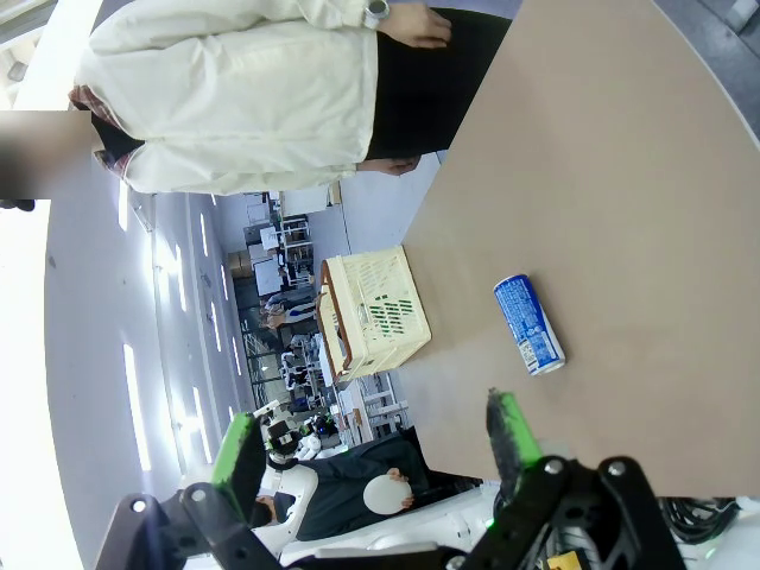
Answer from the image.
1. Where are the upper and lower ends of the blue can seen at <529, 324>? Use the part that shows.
<509, 277> and <548, 371>
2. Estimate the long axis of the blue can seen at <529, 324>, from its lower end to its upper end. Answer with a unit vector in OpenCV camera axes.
x=-0.28, y=-0.86, z=0.43
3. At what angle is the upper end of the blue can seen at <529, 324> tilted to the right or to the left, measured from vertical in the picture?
To the left by 23 degrees.
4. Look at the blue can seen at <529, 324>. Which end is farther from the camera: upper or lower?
The upper end.
